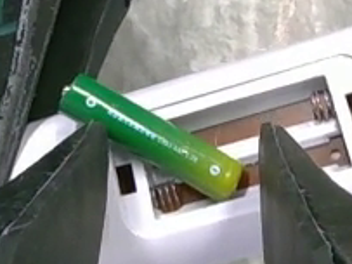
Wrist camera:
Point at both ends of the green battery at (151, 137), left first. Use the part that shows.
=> (65, 87) and (237, 186)
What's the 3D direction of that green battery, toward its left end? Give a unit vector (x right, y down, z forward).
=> x=-0.86, y=-0.49, z=0.10
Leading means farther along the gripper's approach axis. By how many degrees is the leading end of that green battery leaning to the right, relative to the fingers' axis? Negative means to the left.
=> -63
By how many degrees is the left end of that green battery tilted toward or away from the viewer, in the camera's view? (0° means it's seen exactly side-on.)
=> 7 degrees away
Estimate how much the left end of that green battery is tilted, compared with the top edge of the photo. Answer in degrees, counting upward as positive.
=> 30
